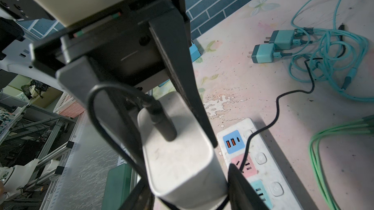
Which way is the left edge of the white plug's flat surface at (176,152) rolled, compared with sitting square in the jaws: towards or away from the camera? Away.
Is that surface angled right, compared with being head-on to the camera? No.
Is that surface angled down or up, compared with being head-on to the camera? Up.
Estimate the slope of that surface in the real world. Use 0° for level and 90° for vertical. 14 deg.
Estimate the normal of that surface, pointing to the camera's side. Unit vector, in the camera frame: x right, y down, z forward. (-0.32, -0.60, -0.73)
